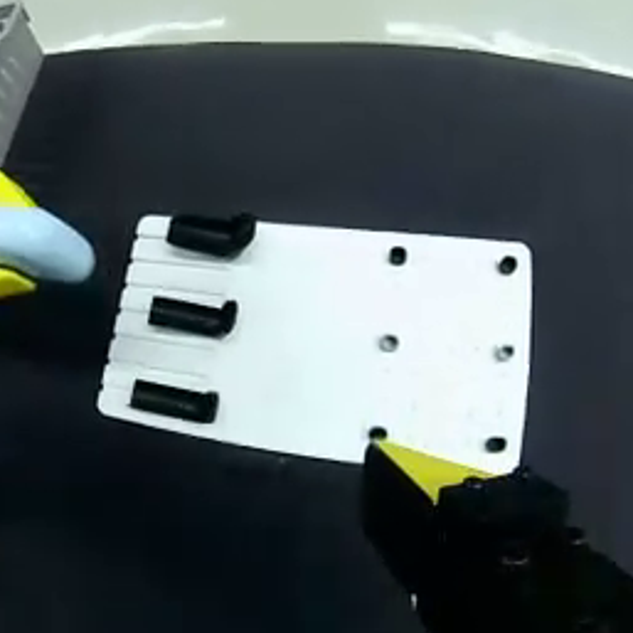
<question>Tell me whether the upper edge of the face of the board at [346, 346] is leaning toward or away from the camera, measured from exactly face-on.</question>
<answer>away</answer>
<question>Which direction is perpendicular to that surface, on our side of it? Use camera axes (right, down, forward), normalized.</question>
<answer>[-0.07, -0.24, -0.97]</answer>
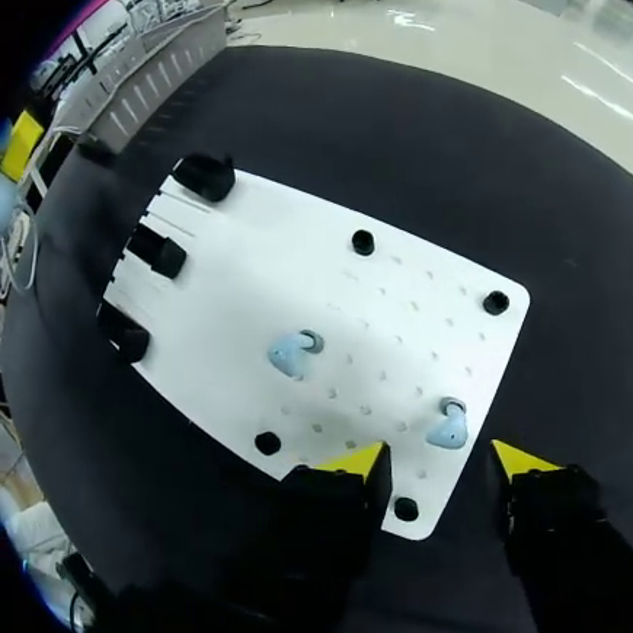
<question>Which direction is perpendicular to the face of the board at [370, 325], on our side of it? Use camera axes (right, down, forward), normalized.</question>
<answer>[-0.25, -0.22, -0.94]</answer>
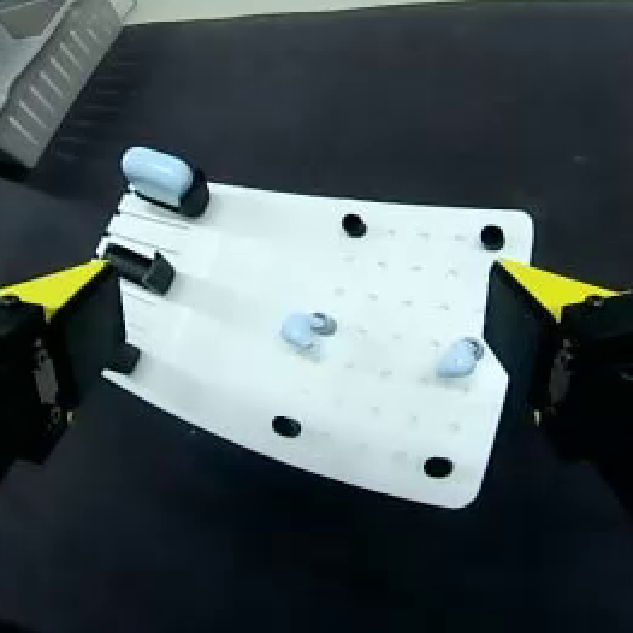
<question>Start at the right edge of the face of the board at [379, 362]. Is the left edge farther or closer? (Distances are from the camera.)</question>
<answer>farther</answer>
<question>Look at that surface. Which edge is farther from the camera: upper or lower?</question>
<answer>upper</answer>
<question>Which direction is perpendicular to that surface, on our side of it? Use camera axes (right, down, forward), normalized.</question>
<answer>[-0.36, -0.29, -0.89]</answer>
